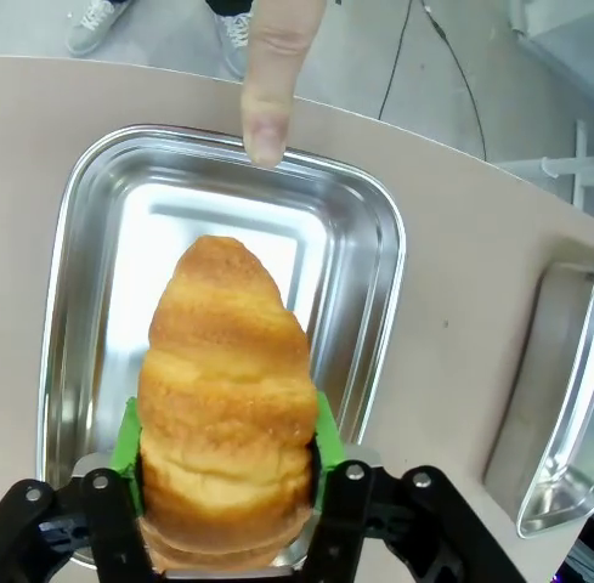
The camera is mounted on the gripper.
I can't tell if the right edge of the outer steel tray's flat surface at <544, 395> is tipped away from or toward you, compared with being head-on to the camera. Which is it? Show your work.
Normal (right, down, forward): x=-0.97, y=-0.15, z=-0.20
Result: Toward.
